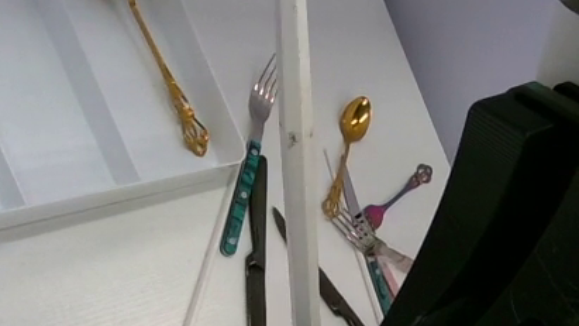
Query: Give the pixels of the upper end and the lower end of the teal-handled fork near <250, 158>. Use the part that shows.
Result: <273, 55> and <228, 255>
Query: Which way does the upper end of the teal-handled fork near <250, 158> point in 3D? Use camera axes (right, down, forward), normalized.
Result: [0.14, -0.75, 0.65]
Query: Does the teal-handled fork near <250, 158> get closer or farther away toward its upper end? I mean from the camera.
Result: Farther away
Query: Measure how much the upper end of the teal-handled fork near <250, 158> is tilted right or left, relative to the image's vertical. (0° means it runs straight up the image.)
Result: Right by 13 deg
